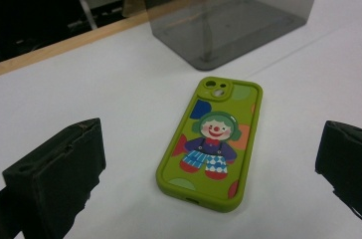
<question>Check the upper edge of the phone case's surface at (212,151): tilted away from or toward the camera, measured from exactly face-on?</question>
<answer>Away from the camera.</answer>
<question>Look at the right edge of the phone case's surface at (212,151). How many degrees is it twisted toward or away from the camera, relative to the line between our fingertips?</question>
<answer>5 degrees toward the camera.</answer>
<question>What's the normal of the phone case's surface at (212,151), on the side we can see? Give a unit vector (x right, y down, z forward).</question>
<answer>(-0.11, -0.66, -0.74)</answer>
